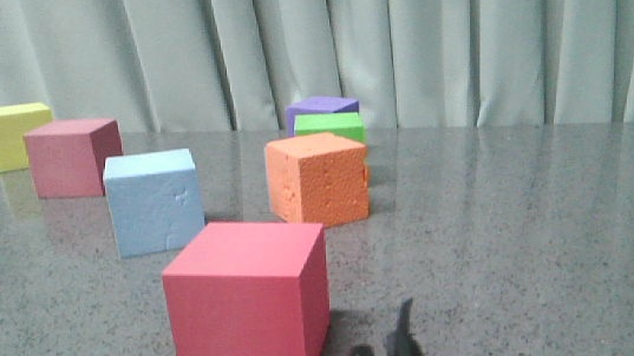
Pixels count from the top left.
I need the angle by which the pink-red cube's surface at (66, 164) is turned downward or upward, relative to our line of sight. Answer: Downward by 19 deg.
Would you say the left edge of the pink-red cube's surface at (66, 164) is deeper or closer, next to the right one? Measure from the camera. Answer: Deeper.
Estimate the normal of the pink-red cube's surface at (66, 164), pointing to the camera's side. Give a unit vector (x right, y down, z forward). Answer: (-0.08, 0.30, -0.95)
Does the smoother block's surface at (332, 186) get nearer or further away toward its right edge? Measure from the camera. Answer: Further away.
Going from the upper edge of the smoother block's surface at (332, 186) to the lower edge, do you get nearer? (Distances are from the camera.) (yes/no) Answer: No.
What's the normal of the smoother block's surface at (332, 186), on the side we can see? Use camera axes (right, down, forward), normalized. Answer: (0.43, 0.25, -0.87)
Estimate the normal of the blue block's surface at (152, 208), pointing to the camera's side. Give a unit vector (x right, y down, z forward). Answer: (0.28, 0.26, -0.92)
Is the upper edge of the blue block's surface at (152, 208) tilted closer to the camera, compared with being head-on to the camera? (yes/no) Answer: Yes.
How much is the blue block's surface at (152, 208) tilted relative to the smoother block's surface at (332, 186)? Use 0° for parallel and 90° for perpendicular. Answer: 10 deg.
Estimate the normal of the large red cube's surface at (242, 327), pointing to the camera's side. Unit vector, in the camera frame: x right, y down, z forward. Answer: (-0.18, 0.29, -0.94)
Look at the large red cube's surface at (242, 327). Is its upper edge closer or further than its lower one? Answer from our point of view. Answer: Closer.
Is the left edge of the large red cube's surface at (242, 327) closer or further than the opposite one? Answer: Further.
